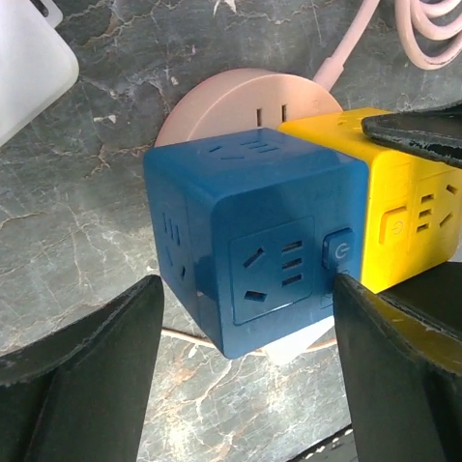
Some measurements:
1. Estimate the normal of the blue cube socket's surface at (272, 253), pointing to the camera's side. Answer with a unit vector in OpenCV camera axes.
x=0.48, y=0.31, z=-0.82
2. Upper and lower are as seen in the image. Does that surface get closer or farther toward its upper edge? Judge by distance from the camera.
Closer
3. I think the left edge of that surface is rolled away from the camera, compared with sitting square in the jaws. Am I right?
No
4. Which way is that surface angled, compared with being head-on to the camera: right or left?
Right
